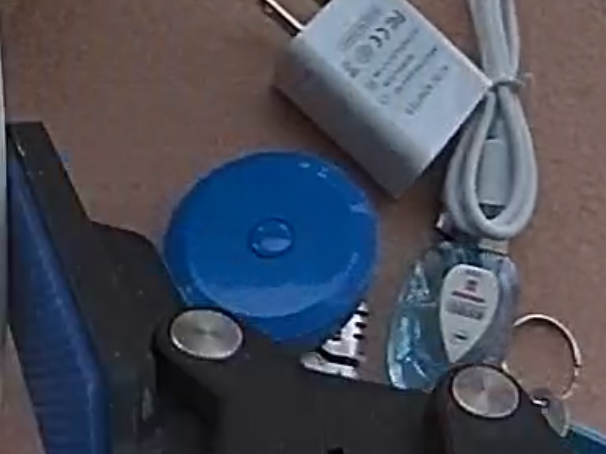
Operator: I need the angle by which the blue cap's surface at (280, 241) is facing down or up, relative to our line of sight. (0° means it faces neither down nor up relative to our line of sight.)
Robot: 27° up.
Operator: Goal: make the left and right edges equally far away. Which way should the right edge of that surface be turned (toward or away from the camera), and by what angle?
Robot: Turn it 1° toward the camera.
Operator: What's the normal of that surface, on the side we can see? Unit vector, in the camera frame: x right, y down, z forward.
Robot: (0.04, -0.46, -0.89)
